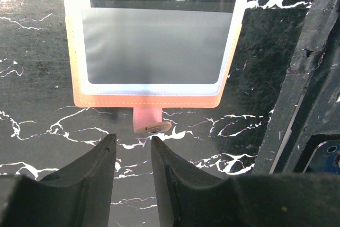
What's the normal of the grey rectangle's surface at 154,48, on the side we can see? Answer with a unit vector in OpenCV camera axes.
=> x=0.17, y=0.55, z=-0.82
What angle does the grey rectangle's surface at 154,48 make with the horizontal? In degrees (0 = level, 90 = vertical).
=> 4 degrees.
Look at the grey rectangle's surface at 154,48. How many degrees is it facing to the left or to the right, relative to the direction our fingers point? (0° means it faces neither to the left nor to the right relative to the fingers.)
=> 2 degrees to the right.
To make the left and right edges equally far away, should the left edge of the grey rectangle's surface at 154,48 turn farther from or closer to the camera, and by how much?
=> Turn it 7 degrees farther from the camera.
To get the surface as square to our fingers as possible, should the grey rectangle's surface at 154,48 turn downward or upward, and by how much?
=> Turn it 16 degrees downward.
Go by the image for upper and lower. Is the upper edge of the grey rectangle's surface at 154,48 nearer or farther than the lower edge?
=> Nearer.
